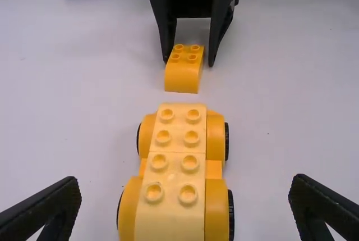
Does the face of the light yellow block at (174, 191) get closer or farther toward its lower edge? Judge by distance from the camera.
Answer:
Closer.
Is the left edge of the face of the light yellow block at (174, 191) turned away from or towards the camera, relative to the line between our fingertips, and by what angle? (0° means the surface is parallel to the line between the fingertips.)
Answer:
Away by 3°.
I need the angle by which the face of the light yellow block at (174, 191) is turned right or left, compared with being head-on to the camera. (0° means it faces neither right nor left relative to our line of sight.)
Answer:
Left by 6°.
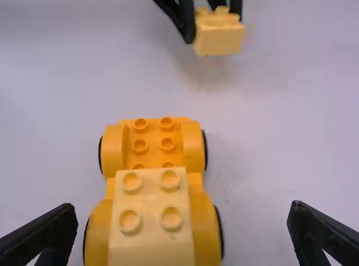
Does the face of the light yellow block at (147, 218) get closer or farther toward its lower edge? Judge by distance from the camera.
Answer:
Closer.
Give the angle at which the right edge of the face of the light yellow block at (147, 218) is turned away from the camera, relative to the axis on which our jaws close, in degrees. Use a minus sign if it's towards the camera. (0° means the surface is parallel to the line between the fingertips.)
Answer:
4
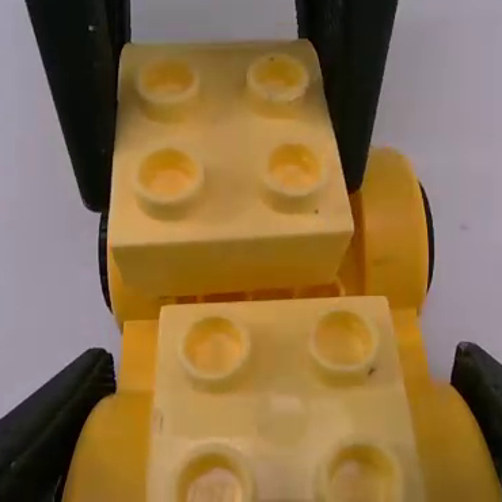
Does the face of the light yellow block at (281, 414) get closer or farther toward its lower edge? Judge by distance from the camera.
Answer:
Closer.
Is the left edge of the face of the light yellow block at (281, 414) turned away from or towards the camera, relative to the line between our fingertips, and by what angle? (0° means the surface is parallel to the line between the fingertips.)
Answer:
Towards by 3°.
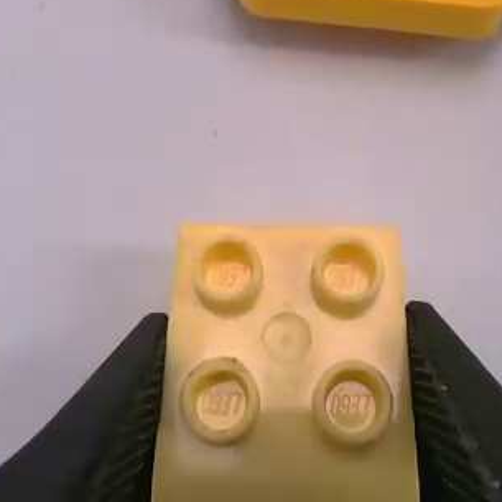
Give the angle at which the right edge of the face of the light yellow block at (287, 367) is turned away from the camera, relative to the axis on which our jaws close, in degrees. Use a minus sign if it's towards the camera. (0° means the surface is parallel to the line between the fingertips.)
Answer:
0
